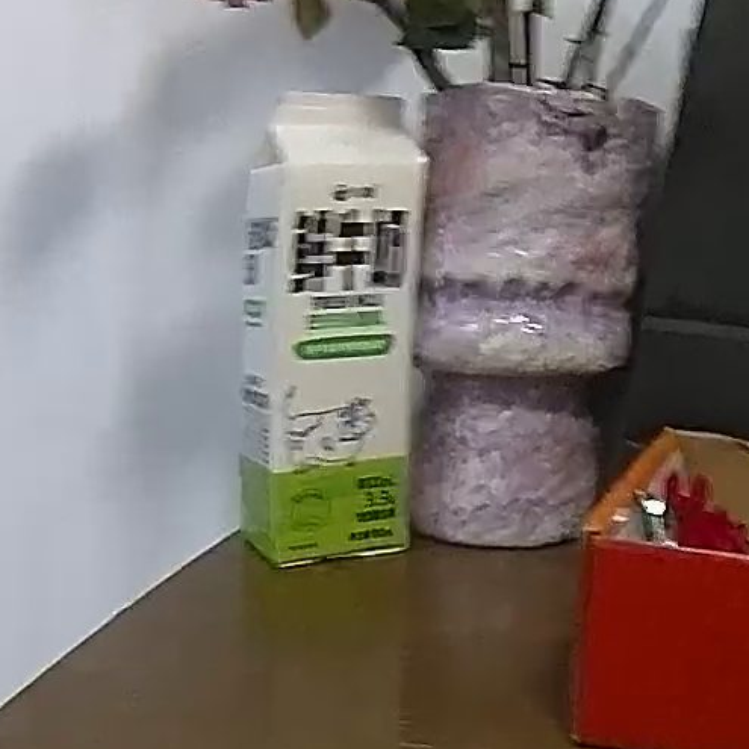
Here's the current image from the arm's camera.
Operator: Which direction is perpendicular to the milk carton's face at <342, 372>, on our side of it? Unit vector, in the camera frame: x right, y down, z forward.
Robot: [0.33, 0.10, -0.94]
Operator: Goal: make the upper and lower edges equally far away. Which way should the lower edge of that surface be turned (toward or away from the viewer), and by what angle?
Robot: turn it 6 degrees toward the viewer
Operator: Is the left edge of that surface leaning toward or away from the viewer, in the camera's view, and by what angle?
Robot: 18 degrees toward the viewer
